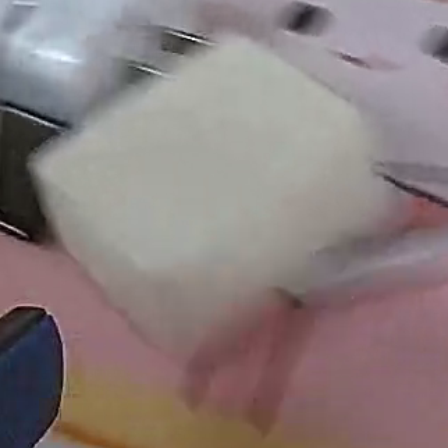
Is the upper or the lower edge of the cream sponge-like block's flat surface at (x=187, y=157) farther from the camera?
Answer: the upper edge
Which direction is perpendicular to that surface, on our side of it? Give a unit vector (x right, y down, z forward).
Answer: (-0.06, -0.60, -0.80)
